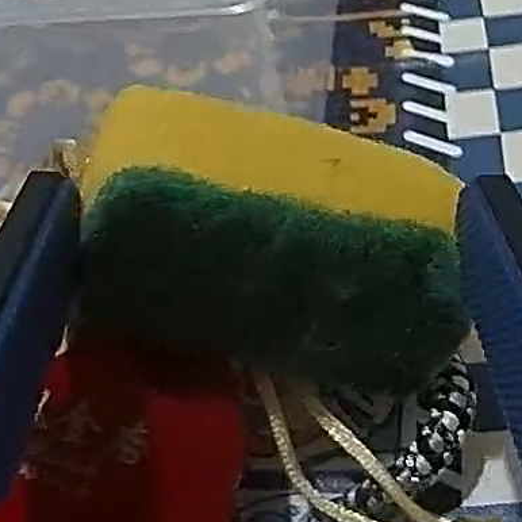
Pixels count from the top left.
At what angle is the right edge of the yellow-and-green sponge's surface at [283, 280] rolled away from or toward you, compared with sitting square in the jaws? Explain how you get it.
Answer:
Normal (right, down, forward): [0.06, 0.66, -0.75]
Line between the fingertips: [1.00, 0.00, 0.00]
Result: away by 3°
